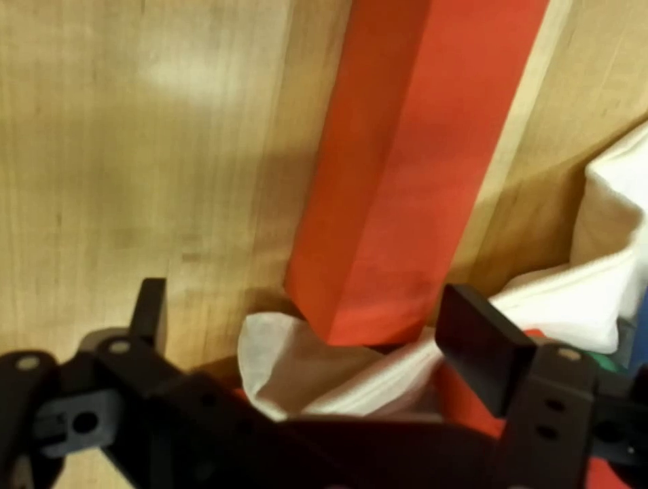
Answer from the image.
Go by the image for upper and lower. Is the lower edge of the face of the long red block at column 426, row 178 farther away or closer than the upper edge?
Farther away.
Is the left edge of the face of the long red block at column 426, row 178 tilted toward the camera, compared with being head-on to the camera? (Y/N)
Y
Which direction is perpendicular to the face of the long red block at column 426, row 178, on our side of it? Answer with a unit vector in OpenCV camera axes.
[0.41, 0.42, -0.81]
